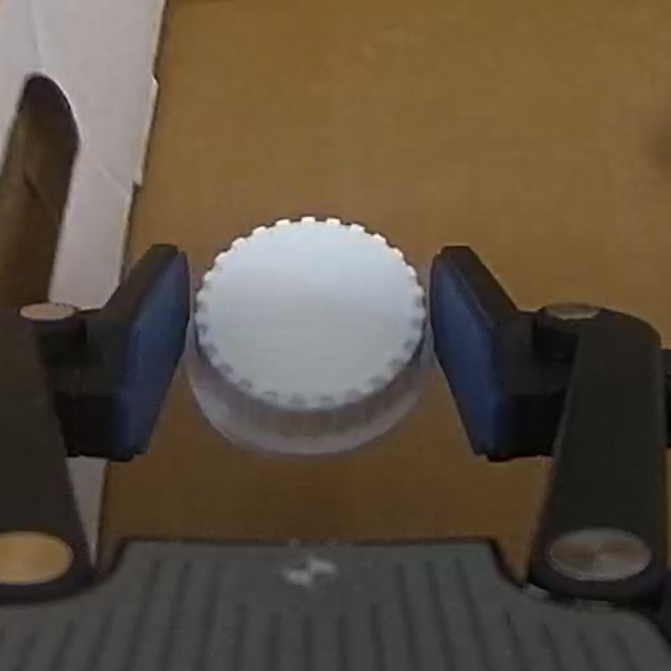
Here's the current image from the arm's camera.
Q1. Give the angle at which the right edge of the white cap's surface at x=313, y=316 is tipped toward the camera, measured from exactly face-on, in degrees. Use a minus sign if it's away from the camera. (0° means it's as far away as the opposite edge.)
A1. 3

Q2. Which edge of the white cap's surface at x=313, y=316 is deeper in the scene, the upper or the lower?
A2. The upper edge.

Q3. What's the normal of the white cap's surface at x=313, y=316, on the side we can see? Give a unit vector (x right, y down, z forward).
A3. [-0.03, -0.50, -0.86]

